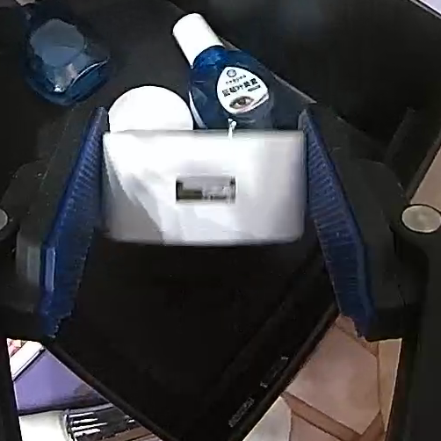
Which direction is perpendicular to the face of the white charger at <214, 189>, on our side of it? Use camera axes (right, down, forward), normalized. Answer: [0.06, 0.24, -0.97]
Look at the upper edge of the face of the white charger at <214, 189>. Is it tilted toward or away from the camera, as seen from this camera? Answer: toward the camera
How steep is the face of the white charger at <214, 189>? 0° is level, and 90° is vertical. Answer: 27°
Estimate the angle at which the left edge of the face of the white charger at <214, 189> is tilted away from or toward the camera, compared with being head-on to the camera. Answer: toward the camera by 3°
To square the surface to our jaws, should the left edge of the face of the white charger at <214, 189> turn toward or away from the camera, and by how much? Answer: turn it away from the camera by 1°
